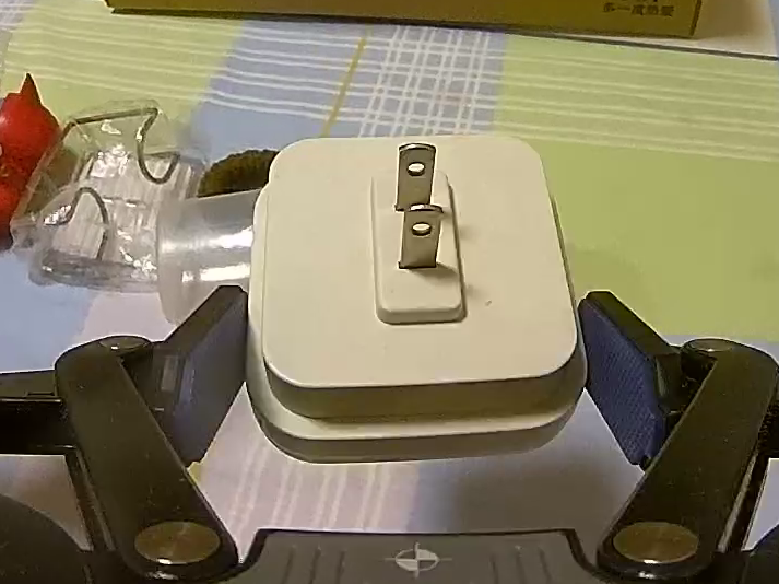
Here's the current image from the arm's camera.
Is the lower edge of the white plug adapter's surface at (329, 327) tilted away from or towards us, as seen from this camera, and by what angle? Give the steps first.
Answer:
Normal (right, down, forward): (-0.01, -0.51, -0.86)
Result: towards us by 28 degrees
